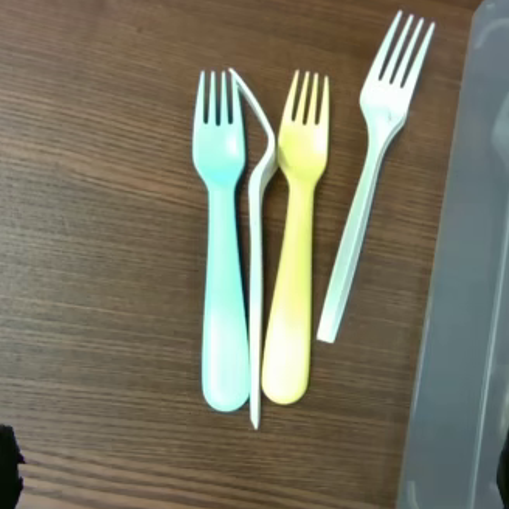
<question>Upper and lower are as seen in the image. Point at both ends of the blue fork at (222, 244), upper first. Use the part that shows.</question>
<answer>(218, 72) and (227, 410)</answer>
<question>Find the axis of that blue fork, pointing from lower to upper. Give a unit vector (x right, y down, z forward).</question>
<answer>x=-0.03, y=-0.99, z=0.14</answer>
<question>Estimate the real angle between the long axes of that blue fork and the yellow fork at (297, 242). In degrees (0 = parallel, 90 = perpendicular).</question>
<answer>7 deg.</answer>
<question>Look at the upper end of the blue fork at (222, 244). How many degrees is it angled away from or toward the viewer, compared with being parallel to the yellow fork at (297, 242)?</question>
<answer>Toward by 2 deg.</answer>
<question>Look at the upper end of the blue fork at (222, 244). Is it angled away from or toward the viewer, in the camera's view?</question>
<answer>Away.</answer>
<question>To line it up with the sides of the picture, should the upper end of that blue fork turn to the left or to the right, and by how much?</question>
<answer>Turn it right by 2 deg.</answer>
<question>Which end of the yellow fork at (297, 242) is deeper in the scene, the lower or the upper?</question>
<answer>Upper.</answer>
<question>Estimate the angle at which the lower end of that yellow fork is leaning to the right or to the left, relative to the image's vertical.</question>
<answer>Left by 5 deg.</answer>
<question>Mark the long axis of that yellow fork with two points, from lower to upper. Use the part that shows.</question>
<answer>(284, 404) and (310, 72)</answer>
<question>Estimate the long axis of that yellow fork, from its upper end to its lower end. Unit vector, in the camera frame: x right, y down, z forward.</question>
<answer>x=-0.09, y=0.98, z=-0.18</answer>
